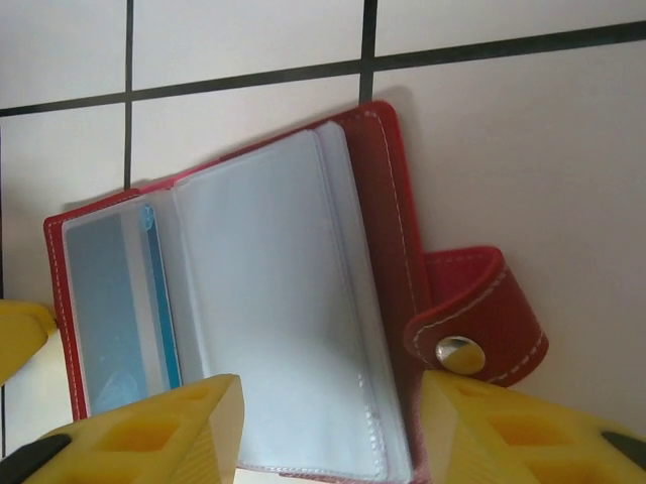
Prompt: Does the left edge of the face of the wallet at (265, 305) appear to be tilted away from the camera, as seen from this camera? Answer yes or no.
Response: yes

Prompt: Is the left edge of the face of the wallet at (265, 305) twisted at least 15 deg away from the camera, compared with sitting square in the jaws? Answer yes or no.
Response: yes

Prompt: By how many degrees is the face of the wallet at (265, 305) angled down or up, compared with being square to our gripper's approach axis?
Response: up by 25 deg

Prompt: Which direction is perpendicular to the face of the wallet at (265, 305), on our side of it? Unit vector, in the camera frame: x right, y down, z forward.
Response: x=-0.43, y=0.02, z=-0.90

